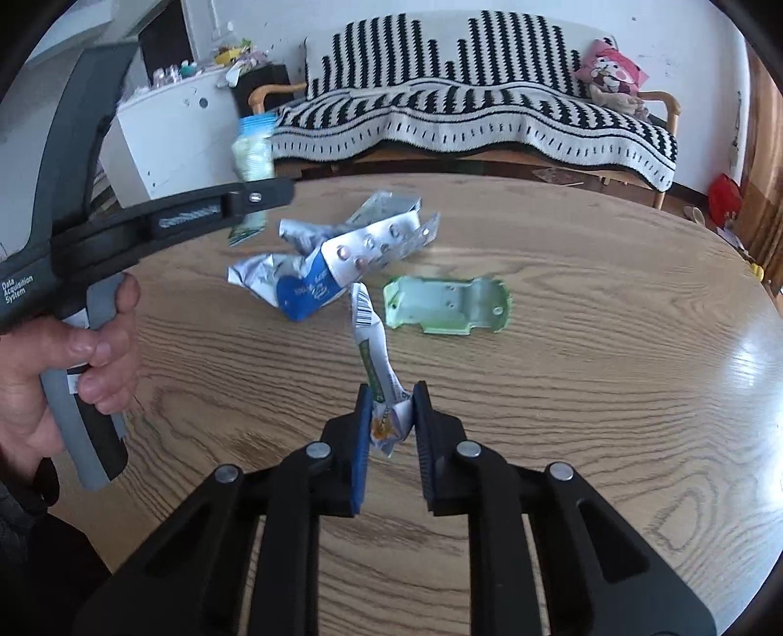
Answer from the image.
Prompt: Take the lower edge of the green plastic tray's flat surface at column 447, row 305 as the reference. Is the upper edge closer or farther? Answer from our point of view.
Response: closer

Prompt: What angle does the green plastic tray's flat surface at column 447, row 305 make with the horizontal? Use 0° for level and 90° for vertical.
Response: 61°

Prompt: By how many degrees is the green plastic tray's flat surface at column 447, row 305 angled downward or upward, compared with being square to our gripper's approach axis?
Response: down by 7°

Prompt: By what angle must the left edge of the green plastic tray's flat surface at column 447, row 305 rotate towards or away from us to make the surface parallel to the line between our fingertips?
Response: turn it towards us by 16°

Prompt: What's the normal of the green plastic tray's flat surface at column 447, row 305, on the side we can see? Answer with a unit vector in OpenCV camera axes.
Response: [-0.29, 0.34, -0.89]

